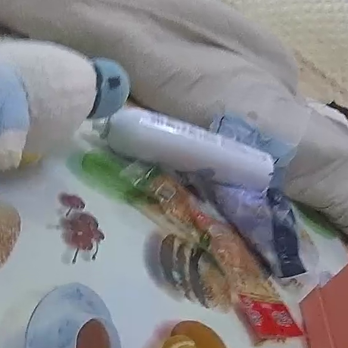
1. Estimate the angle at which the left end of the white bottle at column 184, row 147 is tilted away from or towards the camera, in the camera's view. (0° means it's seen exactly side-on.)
23° towards the camera
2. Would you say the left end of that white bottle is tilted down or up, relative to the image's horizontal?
Up
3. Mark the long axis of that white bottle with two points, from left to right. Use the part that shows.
column 96, row 124 and column 272, row 176
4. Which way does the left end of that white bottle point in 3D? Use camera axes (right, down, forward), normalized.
x=-0.90, y=-0.25, z=-0.36
